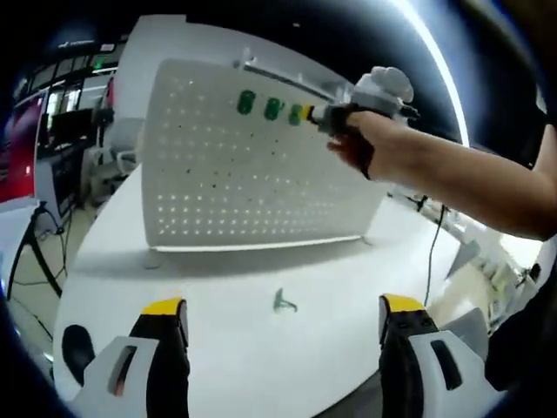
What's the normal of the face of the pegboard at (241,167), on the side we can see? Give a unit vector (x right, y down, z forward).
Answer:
(0.42, 0.46, -0.78)
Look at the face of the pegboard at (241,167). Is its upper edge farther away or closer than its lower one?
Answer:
closer
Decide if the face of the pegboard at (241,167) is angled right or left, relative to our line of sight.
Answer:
right
